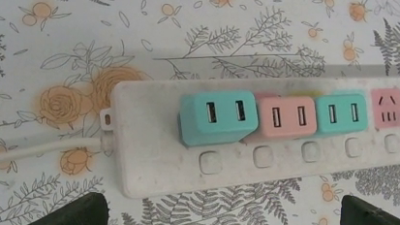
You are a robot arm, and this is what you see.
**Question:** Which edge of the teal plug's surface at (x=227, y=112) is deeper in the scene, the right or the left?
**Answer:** The right edge.

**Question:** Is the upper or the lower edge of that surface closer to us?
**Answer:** The lower edge.

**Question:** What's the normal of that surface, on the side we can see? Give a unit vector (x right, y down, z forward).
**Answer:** x=0.25, y=-0.20, z=-0.95

